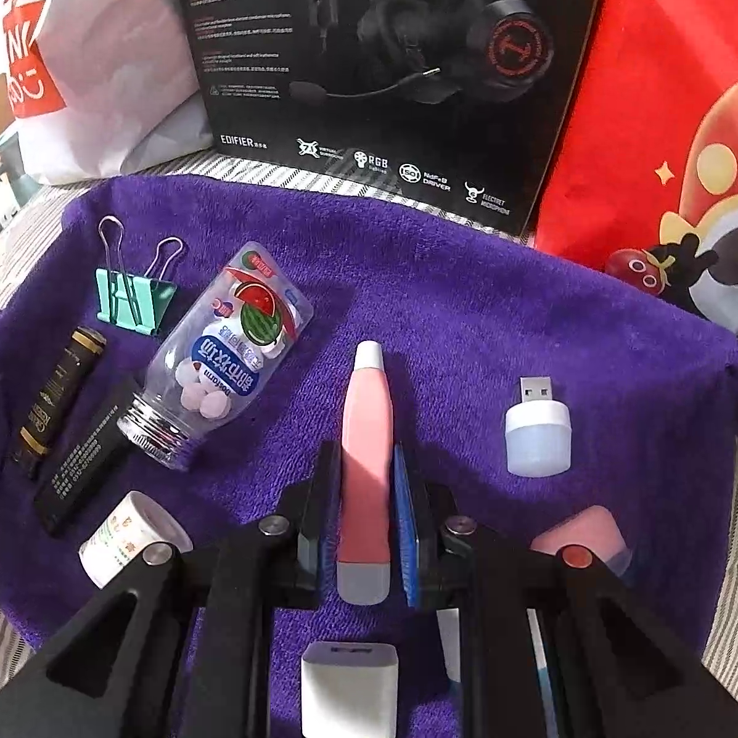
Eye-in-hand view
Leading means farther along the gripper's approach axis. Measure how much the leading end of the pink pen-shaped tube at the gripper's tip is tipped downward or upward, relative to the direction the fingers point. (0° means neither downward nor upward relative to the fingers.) 47° up
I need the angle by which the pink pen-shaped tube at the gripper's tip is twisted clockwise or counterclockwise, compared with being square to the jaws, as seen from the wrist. 3° CW
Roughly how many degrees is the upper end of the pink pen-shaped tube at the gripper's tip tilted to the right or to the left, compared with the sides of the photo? 2° right
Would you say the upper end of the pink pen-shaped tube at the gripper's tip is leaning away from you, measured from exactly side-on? yes
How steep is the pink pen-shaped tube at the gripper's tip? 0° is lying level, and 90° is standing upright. 1°
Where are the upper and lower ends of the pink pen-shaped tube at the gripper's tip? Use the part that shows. (371, 341) and (360, 605)
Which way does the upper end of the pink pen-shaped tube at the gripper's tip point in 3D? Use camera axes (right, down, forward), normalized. (0.04, -0.90, 0.44)
